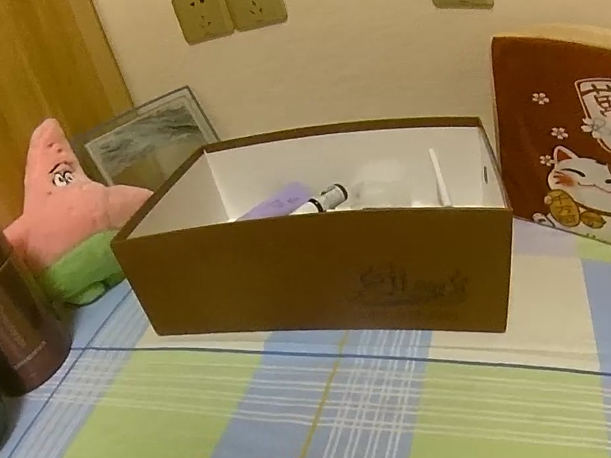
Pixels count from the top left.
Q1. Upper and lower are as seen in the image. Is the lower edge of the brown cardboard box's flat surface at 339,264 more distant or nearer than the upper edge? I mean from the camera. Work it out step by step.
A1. Normal (right, down, forward): (-0.19, 0.51, -0.84)
Result: more distant

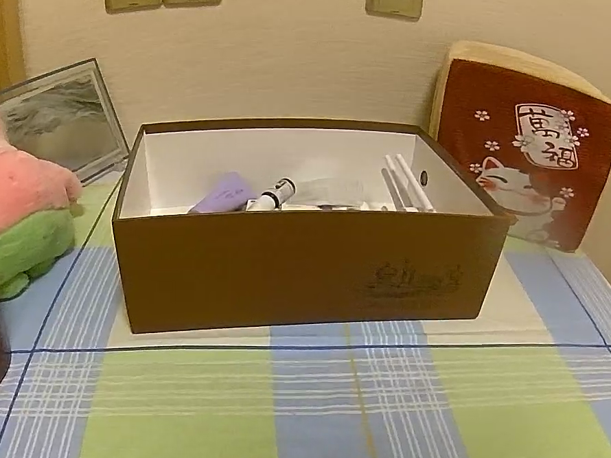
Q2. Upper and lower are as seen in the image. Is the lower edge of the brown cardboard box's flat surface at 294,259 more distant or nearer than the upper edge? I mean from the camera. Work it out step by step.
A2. Normal (right, down, forward): (0.16, 0.52, -0.84)
Result: more distant

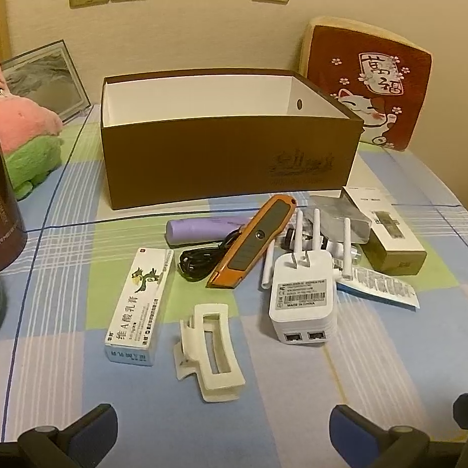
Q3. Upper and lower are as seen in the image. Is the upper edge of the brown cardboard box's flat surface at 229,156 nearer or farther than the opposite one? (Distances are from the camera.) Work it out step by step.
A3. Normal (right, down, forward): (0.27, 0.64, -0.72)
Result: nearer

